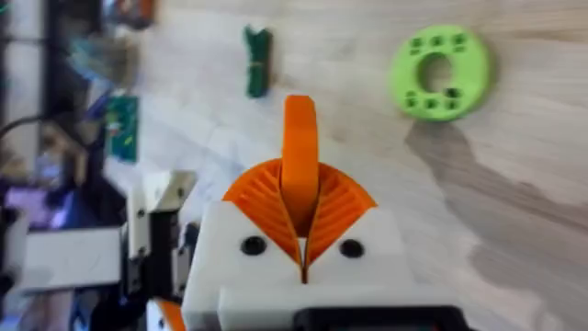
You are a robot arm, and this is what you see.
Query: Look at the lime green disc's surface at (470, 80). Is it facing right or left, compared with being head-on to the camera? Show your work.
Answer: Normal (right, down, forward): [-0.68, 0.00, -0.74]
Result: left
